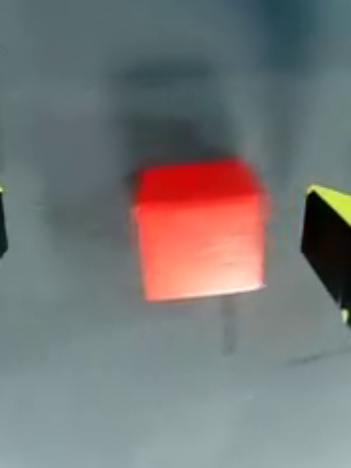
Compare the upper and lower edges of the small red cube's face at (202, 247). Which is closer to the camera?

the upper edge

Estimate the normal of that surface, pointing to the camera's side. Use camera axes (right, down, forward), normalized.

[0.07, 0.46, -0.89]

